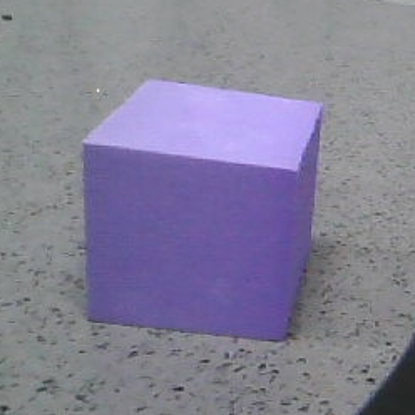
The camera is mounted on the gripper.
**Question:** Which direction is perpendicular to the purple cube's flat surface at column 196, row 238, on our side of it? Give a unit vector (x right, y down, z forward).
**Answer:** [-0.23, 0.43, -0.87]

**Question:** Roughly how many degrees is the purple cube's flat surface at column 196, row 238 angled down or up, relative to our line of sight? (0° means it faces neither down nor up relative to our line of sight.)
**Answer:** 28 deg down

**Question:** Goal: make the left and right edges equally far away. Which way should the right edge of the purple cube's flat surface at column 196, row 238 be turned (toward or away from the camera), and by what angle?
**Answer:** turn it 15 deg away from the camera

